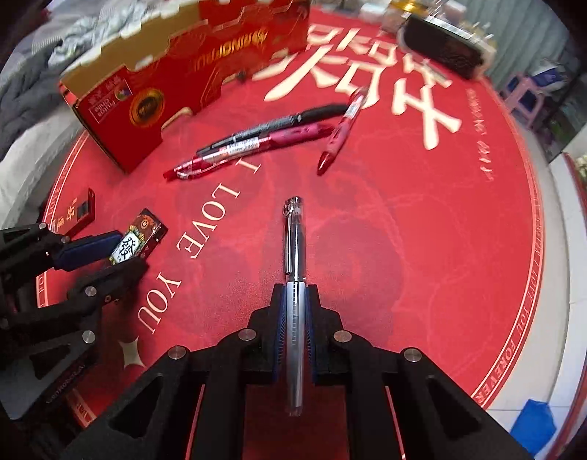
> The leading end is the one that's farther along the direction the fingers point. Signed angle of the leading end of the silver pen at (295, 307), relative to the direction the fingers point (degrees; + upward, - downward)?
51
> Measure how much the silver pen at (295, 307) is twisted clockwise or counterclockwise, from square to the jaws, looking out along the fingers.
0°
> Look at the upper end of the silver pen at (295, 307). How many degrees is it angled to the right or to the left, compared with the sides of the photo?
0°
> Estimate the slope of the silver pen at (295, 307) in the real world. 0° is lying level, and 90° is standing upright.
3°
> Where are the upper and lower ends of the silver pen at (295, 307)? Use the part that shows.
(295, 196) and (295, 416)
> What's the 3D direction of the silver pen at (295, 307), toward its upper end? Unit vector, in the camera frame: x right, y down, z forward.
x=0.00, y=-0.91, z=0.42
